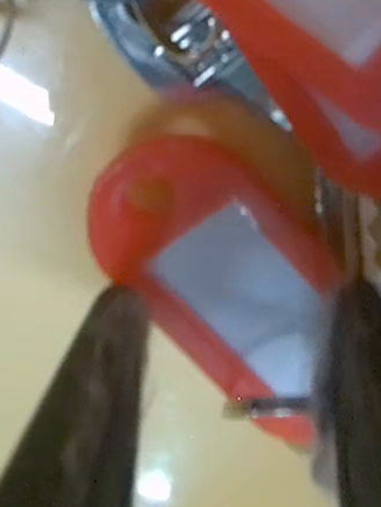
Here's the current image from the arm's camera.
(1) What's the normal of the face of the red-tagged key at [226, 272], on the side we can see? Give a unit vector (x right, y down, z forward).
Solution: [-0.11, 0.46, -0.88]
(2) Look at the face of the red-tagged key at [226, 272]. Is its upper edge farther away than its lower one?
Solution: No
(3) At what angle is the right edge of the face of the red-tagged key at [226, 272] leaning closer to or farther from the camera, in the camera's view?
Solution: 5° closer
